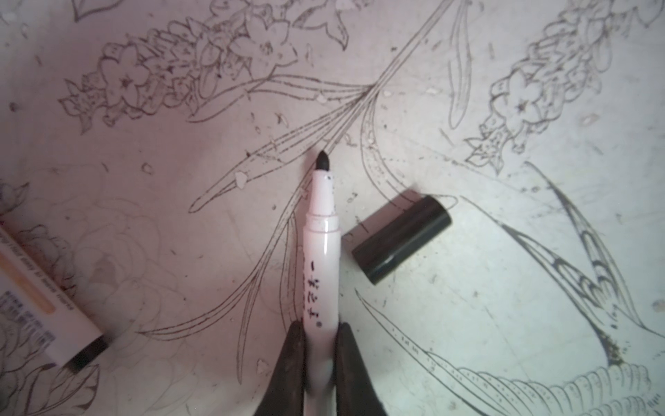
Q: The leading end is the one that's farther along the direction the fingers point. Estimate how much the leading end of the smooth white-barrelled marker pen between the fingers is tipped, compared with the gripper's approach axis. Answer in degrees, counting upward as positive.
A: 65
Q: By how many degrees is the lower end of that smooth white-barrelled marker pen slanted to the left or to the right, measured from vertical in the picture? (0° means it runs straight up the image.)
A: Left by 1 degree.
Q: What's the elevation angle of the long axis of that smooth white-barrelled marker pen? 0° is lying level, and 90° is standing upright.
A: 5 degrees.
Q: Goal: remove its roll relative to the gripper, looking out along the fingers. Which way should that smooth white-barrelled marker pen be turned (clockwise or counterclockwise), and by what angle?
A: Turn it CCW by 1 degree.
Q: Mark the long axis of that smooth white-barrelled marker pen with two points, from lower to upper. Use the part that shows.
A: (320,396) and (322,151)
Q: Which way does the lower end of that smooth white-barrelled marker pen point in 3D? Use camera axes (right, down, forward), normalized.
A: [-0.01, 1.00, 0.05]
